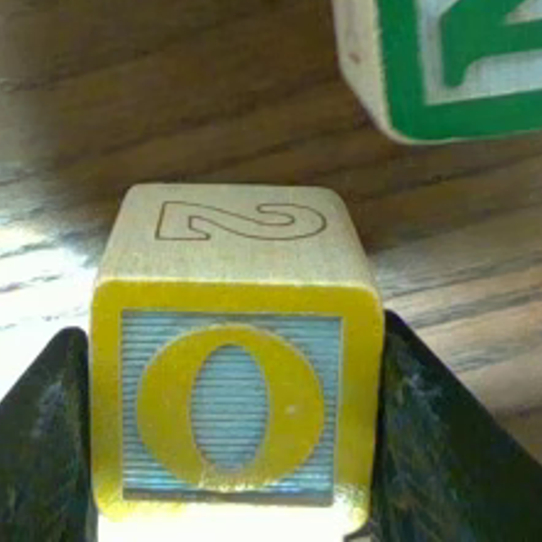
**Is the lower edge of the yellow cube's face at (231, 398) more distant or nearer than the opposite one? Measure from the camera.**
more distant

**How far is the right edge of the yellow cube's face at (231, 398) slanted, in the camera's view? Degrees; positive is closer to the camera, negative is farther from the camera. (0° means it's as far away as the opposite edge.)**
0

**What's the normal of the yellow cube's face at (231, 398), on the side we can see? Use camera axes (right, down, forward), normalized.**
[0.05, 0.30, -0.95]

